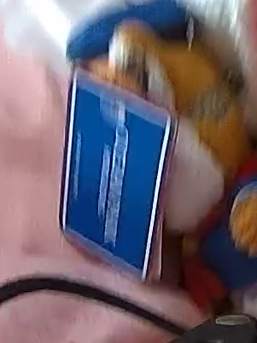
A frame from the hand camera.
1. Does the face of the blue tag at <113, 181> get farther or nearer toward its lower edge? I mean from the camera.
Farther.
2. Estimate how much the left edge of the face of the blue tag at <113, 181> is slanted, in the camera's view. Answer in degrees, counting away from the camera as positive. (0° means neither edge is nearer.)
35
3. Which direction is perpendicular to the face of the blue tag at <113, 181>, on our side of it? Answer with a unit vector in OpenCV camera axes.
(-0.55, 0.12, -0.83)
